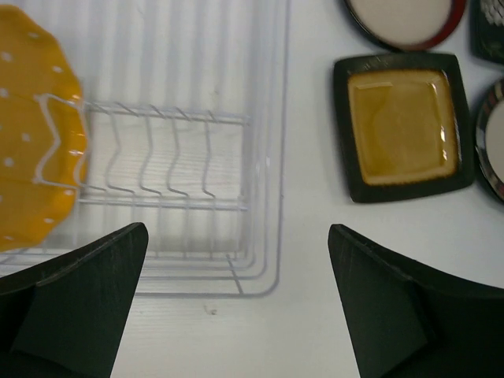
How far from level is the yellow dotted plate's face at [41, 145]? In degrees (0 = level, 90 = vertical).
75°

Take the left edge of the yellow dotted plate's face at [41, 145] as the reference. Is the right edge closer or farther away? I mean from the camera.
Farther away

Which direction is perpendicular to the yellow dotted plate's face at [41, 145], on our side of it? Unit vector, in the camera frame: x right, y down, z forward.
[1.00, 0.02, -0.07]

